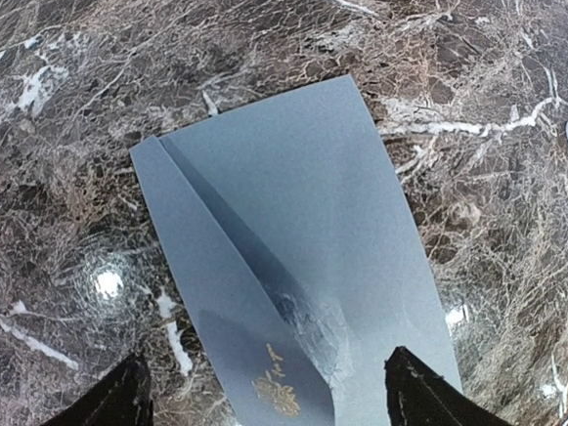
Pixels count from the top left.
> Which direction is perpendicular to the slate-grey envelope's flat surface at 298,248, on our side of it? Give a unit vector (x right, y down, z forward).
[0.15, -0.08, -0.99]
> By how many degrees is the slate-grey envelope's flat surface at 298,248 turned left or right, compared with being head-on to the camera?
11 degrees right
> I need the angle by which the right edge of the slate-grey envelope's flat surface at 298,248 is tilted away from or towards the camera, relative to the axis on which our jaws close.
6 degrees away from the camera
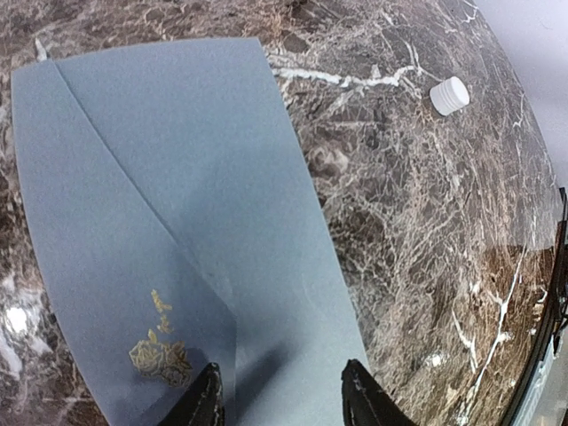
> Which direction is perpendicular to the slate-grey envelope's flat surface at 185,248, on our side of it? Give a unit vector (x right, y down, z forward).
[0.46, -0.17, -0.87]
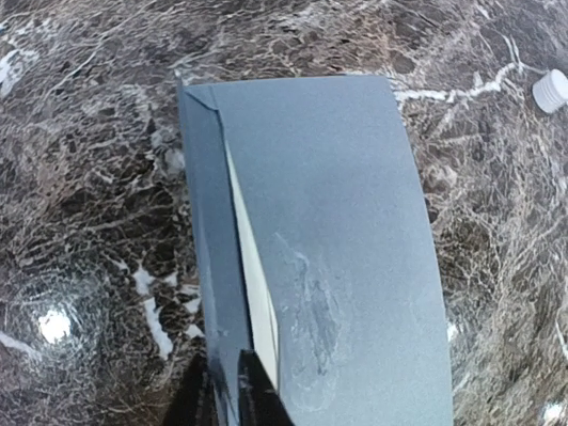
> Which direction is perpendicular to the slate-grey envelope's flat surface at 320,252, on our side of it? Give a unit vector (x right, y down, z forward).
[0.24, -0.18, -0.95]
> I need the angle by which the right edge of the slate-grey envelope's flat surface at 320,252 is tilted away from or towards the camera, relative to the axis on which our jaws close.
5 degrees away from the camera
